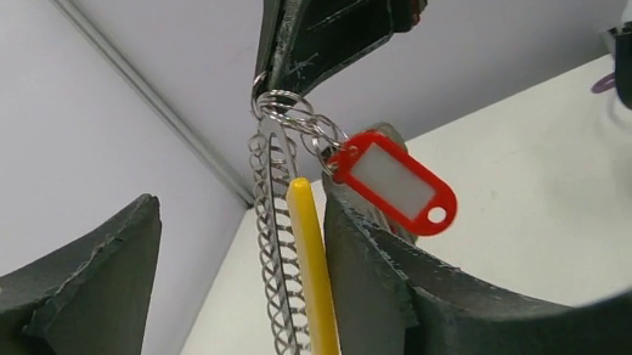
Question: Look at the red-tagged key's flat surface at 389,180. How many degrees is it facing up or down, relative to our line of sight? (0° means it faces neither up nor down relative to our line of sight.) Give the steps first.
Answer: Normal (right, down, forward): (0.06, 0.13, -0.99)
Result: 8 deg down

